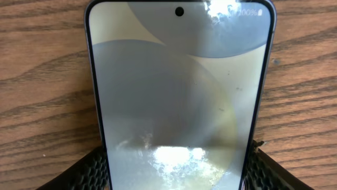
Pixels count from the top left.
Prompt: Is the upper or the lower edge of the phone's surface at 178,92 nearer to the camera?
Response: Upper

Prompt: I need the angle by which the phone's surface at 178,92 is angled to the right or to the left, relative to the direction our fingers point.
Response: 1° left

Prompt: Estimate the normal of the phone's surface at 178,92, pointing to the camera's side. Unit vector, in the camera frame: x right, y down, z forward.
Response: [-0.02, 0.33, -0.94]

